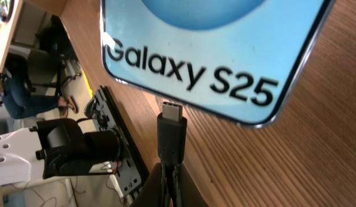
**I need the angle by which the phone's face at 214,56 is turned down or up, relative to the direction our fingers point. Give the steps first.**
Normal (right, down, forward): [-0.39, 0.29, -0.87]
Fingers: [-0.03, -0.42, 0.91]
Result: Up by 6 deg

